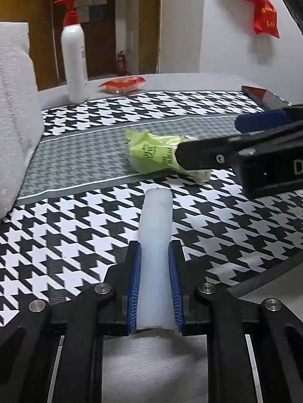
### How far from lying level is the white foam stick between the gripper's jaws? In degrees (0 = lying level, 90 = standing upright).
5 degrees

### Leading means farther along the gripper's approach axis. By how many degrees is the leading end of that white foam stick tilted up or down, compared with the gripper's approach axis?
up by 24 degrees

